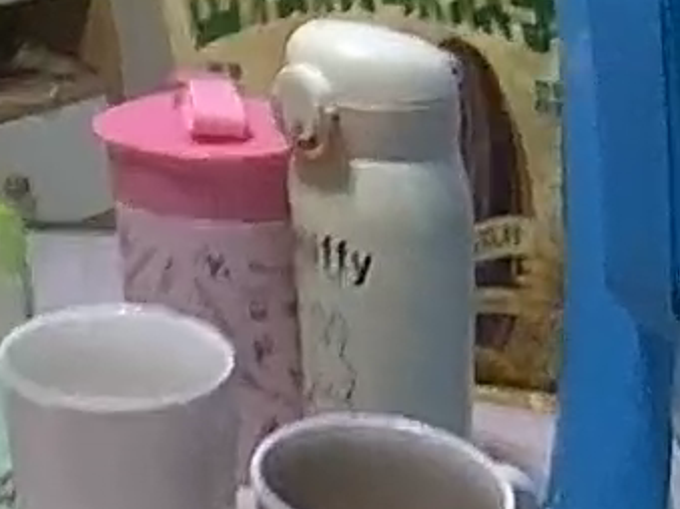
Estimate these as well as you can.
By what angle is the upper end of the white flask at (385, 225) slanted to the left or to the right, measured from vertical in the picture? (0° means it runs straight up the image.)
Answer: to the left by 5°
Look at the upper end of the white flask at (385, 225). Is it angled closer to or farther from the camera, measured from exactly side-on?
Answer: closer to the camera
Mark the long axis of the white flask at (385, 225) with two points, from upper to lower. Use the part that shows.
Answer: (359, 21) and (397, 430)
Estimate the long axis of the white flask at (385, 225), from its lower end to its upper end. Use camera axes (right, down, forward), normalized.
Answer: [-0.03, -0.95, -0.30]
